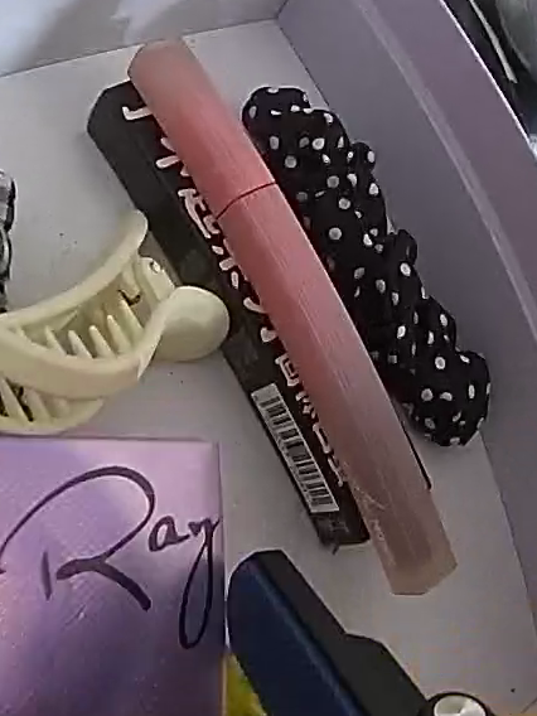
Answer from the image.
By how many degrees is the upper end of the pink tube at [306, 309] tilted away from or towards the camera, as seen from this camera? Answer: 1° towards the camera
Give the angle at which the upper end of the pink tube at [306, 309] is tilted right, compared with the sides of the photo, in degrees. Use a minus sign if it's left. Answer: -27
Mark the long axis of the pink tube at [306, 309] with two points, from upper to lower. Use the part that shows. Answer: [149, 44] and [430, 589]
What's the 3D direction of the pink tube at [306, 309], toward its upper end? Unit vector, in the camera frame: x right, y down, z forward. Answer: (-0.46, -0.89, -0.05)
